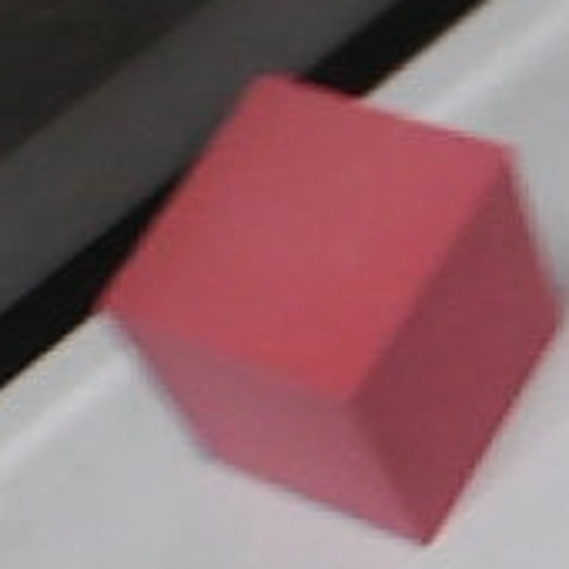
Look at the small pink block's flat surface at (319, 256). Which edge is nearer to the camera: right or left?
Right.
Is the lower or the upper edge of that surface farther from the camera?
Upper.
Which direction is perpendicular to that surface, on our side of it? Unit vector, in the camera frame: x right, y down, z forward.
[-0.31, -0.55, -0.77]
